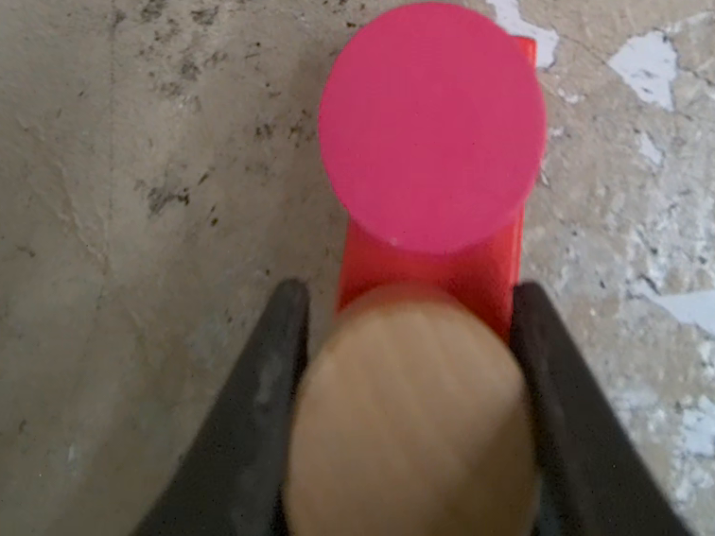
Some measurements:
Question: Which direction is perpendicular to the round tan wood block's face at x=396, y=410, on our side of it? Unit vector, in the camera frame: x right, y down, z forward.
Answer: x=-0.06, y=0.02, z=-1.00

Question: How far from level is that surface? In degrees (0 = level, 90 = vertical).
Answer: 11°.

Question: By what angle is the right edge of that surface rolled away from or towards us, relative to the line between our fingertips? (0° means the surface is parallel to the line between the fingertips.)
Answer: 0°.

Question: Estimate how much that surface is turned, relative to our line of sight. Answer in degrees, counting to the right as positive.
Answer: 0

